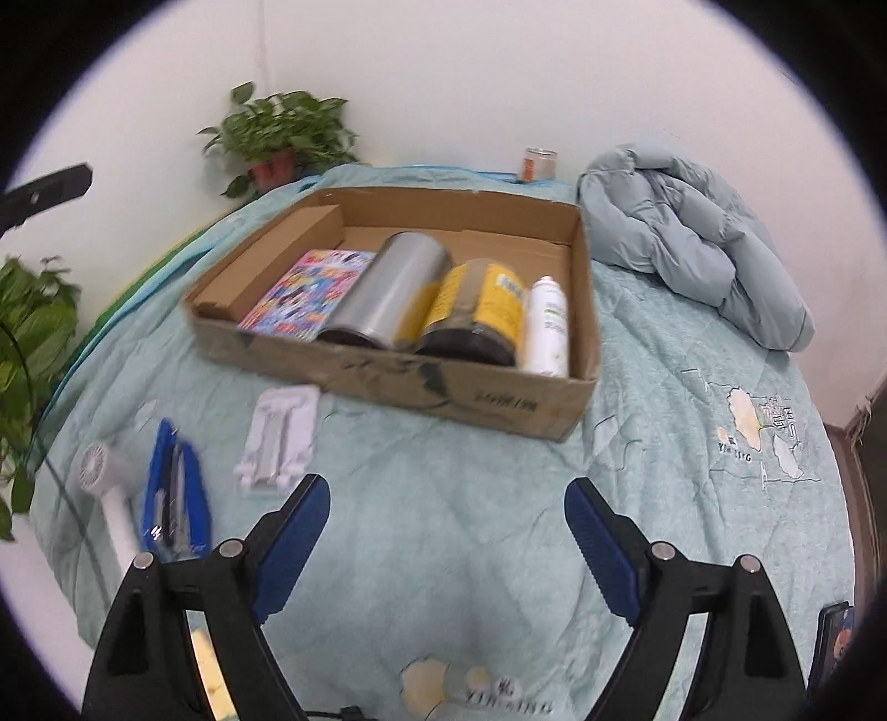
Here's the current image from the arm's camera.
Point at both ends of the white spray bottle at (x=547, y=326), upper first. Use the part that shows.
(x=548, y=275) and (x=544, y=376)
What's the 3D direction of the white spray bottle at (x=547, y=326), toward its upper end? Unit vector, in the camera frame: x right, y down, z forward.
[0.25, -0.72, 0.65]
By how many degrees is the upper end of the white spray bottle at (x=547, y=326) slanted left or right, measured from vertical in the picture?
3° right
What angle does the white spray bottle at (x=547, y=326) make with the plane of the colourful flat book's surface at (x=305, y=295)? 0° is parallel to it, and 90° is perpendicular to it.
0°
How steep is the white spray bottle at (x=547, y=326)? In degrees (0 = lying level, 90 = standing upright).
2°
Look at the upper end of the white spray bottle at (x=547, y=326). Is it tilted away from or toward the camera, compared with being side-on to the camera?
away from the camera
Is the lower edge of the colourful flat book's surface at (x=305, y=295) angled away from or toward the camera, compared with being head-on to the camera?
toward the camera
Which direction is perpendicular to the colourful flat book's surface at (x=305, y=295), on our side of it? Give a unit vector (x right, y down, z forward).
[-0.02, -0.68, -0.73]
